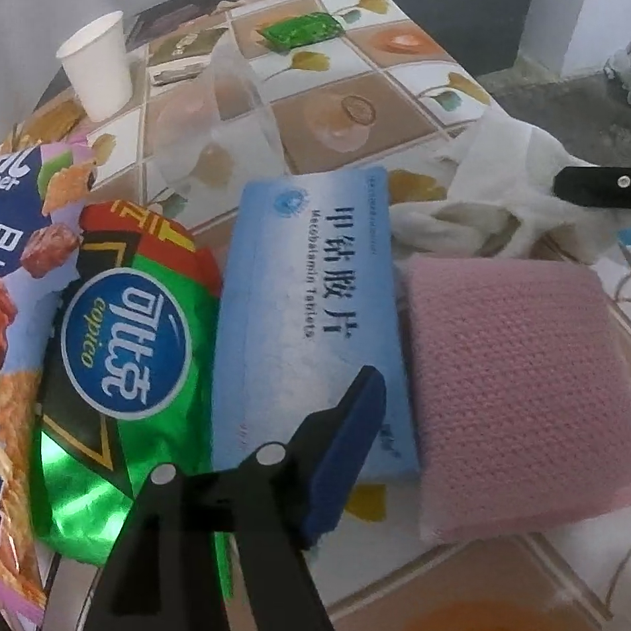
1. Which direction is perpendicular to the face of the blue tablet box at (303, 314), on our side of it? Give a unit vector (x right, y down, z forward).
[-0.19, -0.46, -0.86]
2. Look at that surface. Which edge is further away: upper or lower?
upper
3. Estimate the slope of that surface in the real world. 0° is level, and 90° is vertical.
1°
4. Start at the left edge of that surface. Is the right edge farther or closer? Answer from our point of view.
closer
